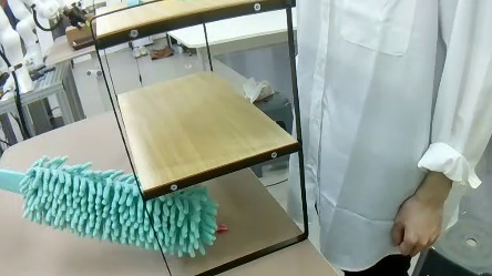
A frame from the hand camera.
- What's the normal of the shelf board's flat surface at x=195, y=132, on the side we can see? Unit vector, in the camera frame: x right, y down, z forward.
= (-0.14, -0.88, -0.45)
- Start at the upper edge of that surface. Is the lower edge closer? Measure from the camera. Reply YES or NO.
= YES
